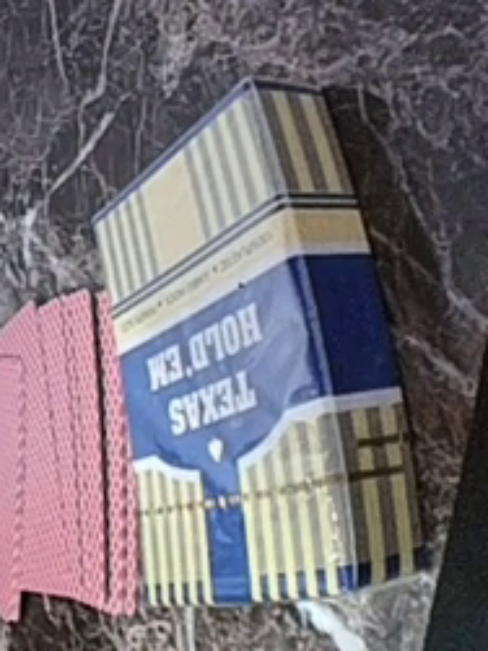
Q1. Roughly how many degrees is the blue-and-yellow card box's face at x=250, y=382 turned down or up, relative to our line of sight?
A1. 5° down

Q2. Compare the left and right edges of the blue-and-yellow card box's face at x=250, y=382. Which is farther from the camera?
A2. The left edge

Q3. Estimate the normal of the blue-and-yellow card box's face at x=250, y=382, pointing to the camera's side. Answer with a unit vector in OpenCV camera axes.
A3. (-0.77, 0.04, -0.64)

